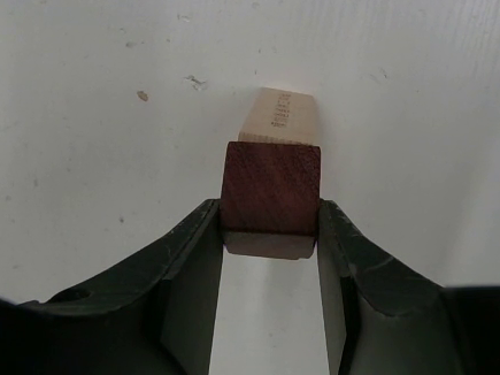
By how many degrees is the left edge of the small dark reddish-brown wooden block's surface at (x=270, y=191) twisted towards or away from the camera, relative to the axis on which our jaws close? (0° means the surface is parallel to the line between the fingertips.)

2 deg towards.

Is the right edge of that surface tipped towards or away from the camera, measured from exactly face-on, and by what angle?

0 deg.

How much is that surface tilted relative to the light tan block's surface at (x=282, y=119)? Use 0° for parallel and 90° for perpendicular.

50 deg.

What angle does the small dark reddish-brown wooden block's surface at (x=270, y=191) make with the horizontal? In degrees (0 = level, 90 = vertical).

40 deg.

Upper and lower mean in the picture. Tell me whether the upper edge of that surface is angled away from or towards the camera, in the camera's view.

Away.

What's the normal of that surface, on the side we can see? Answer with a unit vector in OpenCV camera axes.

(-0.05, -0.28, -0.96)

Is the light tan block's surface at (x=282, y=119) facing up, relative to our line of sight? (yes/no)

Yes.

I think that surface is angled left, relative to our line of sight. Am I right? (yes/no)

No.

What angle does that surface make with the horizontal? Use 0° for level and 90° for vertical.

90 deg.

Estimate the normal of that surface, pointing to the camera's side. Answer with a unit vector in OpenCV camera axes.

(0.10, -0.91, -0.41)

